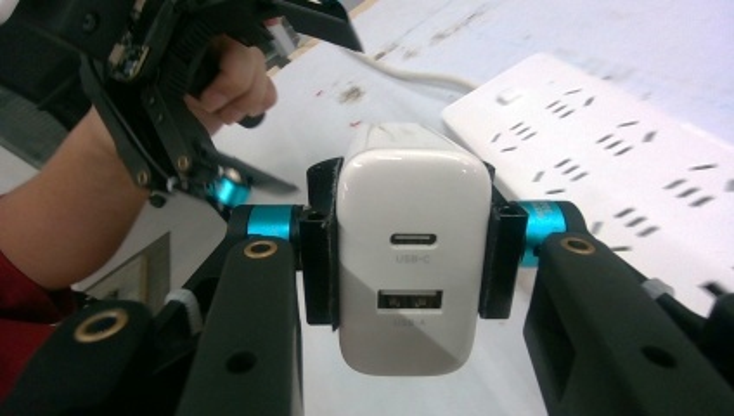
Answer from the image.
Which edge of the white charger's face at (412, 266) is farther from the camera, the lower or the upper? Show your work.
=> Normal (right, down, forward): x=-0.04, y=0.26, z=-0.97
Result: Lower
